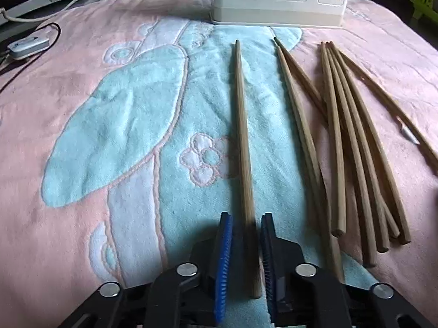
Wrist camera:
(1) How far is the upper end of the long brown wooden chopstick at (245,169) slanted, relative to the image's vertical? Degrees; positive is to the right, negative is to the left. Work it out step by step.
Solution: Ends: upper (236,40); lower (255,298)
Result: -4
